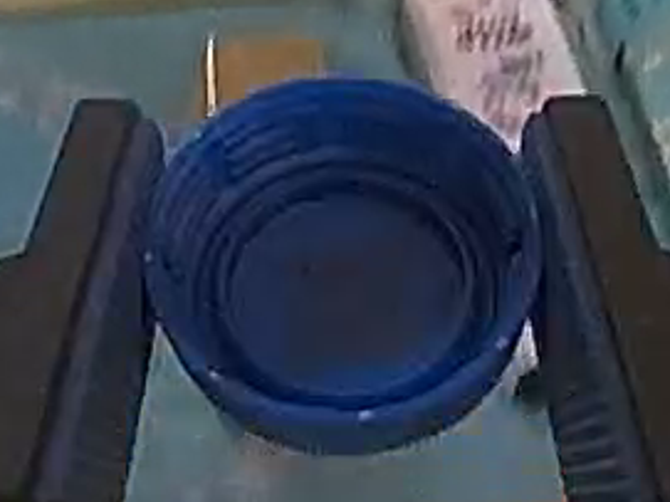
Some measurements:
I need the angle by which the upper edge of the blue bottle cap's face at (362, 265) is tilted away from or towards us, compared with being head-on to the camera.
Away from us by 3°.
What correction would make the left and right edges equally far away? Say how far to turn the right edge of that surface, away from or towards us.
Turn it towards us by 2°.
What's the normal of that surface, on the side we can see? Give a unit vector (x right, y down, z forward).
(0.03, -0.06, -1.00)
